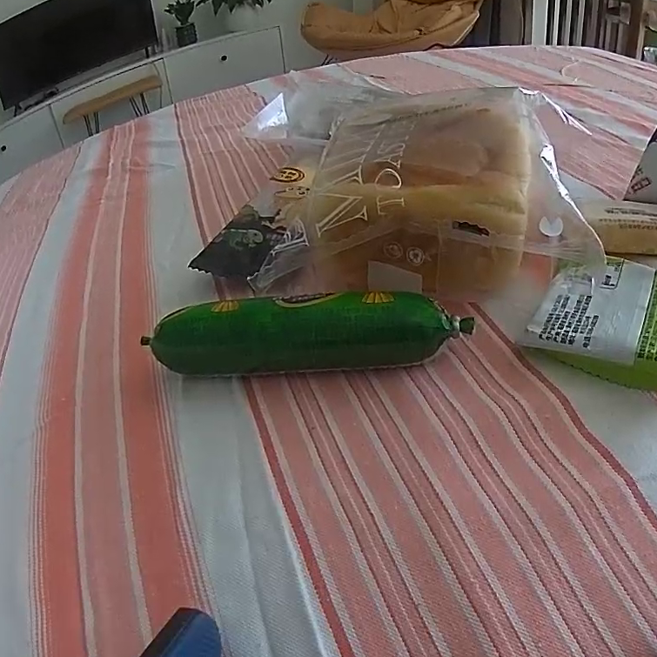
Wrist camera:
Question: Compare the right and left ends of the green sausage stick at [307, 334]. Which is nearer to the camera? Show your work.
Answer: Ends: right [474, 327]; left [142, 349]
Axis, left to right (right, down, forward): x=0.98, y=-0.05, z=-0.21
Result: right

